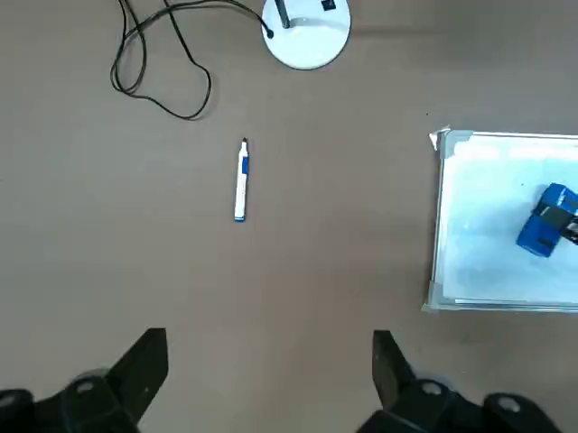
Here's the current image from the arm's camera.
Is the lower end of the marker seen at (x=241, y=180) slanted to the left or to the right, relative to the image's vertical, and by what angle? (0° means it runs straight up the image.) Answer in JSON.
{"direction": "left", "degrees": 4}
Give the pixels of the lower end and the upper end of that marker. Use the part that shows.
(x=239, y=221) and (x=244, y=138)
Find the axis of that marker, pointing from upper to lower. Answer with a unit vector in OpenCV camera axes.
x=-0.08, y=0.99, z=0.08
